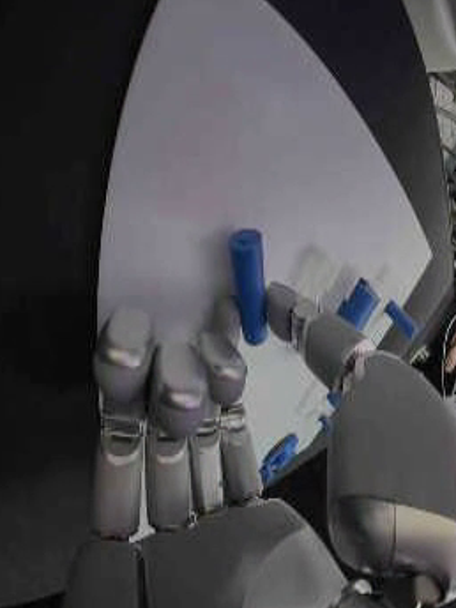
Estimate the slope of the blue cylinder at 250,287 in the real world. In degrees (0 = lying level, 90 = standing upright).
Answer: 1 degree.
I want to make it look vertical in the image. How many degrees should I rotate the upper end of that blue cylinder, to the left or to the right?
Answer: Turn it right by 5 degrees.
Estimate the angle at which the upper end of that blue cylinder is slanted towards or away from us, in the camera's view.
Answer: Towards by 44 degrees.
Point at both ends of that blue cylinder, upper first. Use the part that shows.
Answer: 244,229 and 255,344
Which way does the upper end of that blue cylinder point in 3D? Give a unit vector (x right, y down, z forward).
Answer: [-0.16, -0.70, -0.70]
